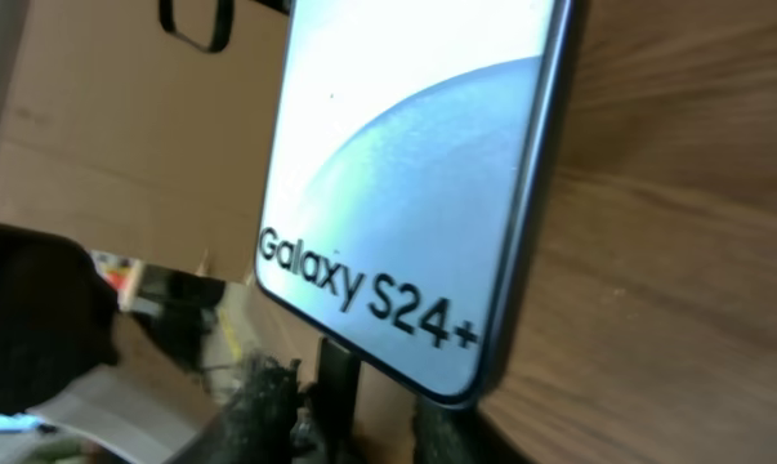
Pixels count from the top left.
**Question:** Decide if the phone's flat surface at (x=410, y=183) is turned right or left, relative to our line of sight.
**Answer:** Left

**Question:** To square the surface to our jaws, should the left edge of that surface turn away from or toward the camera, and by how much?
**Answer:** Turn it 45 deg toward the camera

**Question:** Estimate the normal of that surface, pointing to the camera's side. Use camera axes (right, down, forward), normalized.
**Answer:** x=-0.66, y=-0.07, z=-0.75

